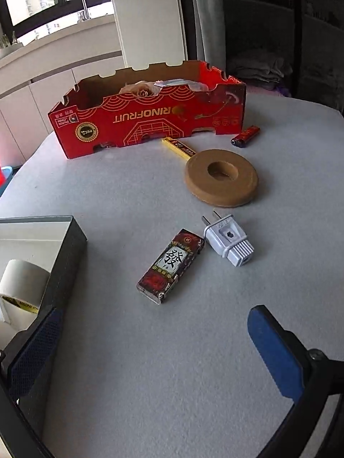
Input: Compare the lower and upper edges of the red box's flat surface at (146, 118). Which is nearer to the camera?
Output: upper
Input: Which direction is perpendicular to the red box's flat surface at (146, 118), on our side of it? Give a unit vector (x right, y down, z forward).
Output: x=0.13, y=0.79, z=-0.60
